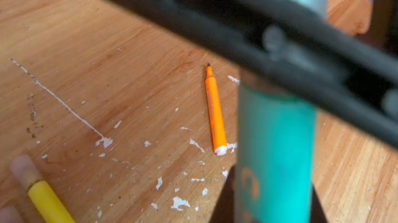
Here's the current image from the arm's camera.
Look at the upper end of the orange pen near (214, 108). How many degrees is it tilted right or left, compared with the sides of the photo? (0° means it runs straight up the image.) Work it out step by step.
Ends: upper (208, 63); lower (221, 155)
Result: 8° left
